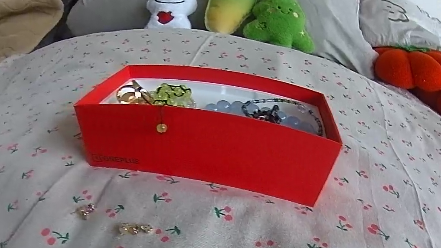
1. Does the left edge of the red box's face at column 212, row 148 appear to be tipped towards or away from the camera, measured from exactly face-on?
away
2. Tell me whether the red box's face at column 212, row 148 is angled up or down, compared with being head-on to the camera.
down
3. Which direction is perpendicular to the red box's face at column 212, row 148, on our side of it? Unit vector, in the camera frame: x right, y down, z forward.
(-0.17, 0.43, -0.89)
